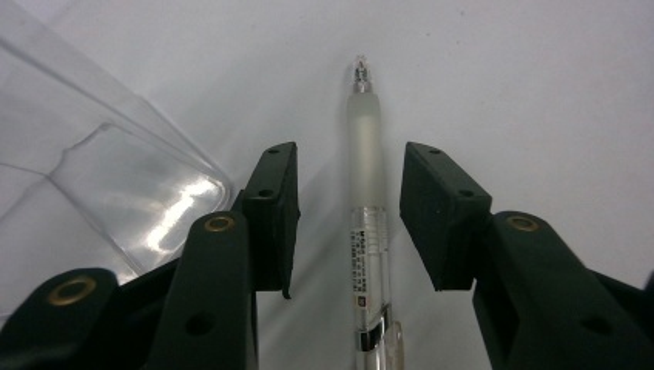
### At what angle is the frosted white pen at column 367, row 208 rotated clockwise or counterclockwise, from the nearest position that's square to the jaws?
counterclockwise by 1°

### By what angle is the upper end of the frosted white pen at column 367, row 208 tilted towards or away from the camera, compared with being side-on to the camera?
away by 12°

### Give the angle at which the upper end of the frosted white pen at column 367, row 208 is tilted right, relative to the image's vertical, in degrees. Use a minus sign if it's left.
-3

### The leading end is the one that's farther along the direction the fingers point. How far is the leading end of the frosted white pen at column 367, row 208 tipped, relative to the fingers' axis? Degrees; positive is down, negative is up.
-59

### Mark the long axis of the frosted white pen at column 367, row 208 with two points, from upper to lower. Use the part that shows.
column 360, row 57 and column 374, row 369

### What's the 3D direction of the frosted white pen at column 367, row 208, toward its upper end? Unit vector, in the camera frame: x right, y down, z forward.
[-0.02, -0.97, 0.24]

